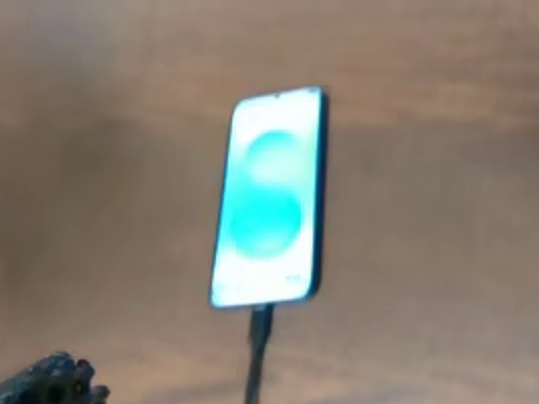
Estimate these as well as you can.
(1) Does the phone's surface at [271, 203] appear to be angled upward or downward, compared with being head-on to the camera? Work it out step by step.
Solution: Normal (right, down, forward): (-0.44, -0.39, -0.81)
Result: up
